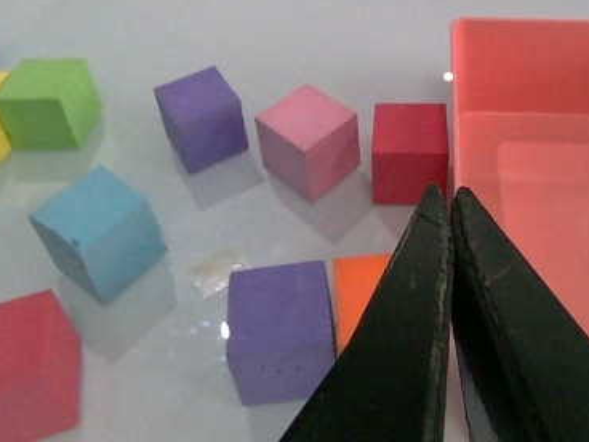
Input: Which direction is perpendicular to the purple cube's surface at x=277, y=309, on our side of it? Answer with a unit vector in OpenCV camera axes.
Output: (-0.14, -0.62, -0.77)
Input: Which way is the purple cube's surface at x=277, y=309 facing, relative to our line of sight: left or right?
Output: left
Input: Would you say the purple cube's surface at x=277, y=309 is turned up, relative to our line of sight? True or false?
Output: true
